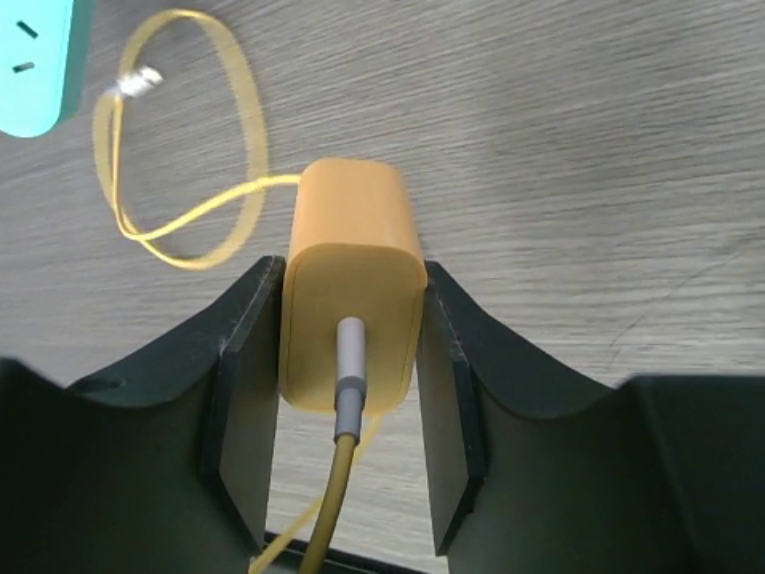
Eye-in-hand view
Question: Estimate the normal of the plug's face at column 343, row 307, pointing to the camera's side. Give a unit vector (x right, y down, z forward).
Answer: [0.09, 0.51, -0.86]

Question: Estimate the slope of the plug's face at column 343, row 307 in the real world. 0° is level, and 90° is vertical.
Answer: 39°

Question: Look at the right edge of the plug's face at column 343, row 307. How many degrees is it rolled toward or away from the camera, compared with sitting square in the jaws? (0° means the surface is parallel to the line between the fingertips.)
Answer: 4° away from the camera

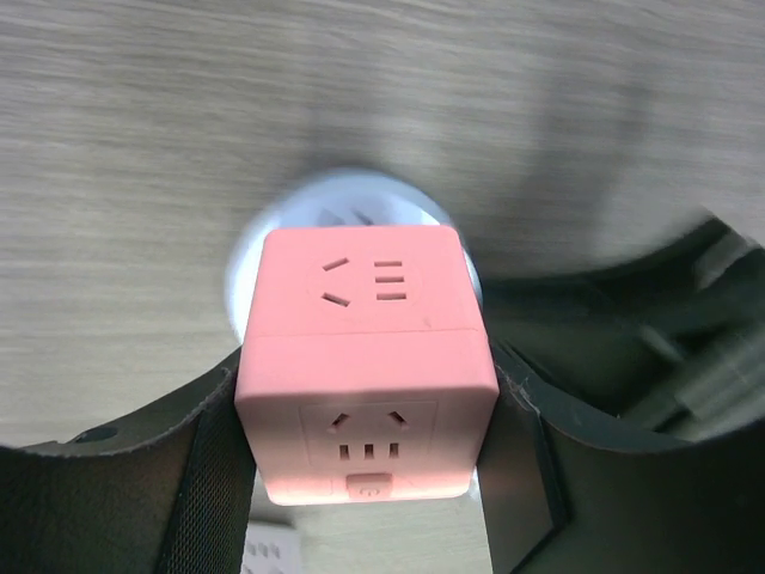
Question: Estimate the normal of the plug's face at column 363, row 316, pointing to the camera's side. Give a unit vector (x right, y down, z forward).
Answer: [0.01, -0.72, -0.70]

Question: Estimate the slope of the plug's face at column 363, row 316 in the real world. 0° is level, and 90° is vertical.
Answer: 66°

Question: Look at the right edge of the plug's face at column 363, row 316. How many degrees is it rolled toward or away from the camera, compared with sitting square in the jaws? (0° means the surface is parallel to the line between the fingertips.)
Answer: 0°

